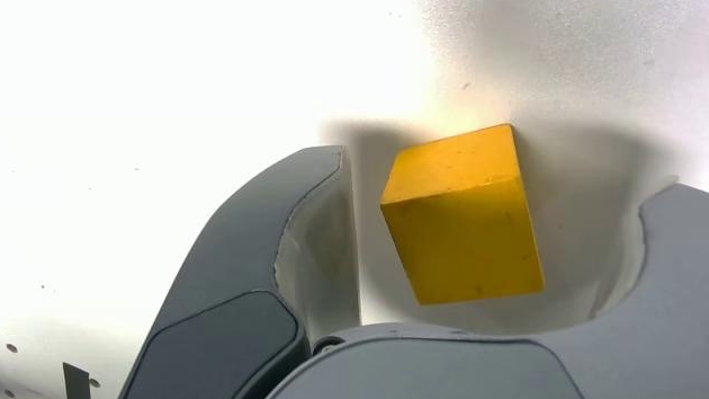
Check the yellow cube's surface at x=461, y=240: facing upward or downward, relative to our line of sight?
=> Down.
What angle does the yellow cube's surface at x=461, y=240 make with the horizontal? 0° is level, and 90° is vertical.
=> 6 degrees.
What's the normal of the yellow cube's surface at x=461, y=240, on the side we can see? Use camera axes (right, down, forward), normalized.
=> (-0.19, 0.42, -0.89)
